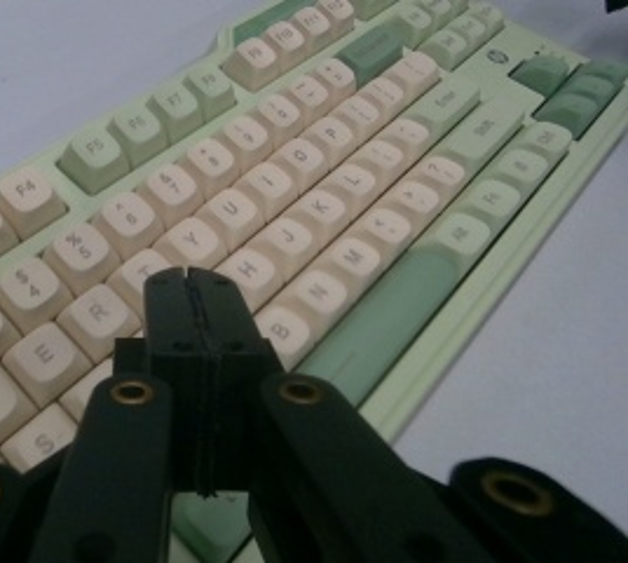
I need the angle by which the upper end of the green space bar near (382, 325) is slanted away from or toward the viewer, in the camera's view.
Away from the viewer by 42°

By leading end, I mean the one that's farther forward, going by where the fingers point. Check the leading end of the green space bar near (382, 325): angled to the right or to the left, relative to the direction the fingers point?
To the right

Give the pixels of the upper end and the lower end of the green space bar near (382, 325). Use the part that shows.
(443, 252) and (324, 393)

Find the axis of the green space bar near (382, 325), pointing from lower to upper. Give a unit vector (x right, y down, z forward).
x=0.53, y=-0.56, z=0.64

